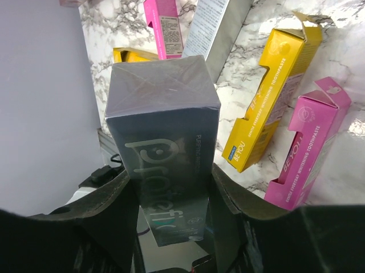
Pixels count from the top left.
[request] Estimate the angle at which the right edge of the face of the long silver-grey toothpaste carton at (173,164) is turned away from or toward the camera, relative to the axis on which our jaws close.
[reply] Away from the camera by 7°.
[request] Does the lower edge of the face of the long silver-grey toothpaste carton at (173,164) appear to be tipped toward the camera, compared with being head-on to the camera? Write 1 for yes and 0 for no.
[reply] 0
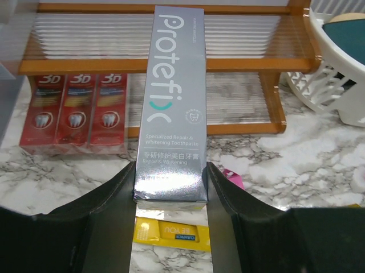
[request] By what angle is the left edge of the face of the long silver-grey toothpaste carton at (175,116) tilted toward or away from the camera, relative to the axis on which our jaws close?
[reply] Toward the camera by 3°.
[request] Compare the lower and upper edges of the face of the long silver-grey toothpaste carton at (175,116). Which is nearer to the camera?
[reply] The lower edge.
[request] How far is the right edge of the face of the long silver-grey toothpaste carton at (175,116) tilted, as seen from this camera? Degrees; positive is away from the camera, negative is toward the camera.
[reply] 1
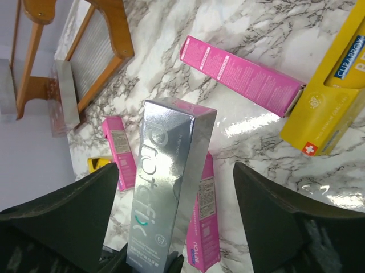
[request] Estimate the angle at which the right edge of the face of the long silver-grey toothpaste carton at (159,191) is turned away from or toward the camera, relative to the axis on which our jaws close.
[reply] Toward the camera by 29°.
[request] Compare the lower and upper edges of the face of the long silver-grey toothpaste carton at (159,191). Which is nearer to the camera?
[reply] The upper edge.
